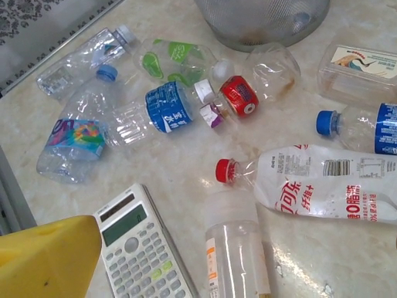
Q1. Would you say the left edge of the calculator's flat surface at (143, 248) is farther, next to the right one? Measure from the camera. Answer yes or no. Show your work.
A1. Normal (right, down, forward): x=-0.38, y=-0.44, z=-0.81
Result: yes

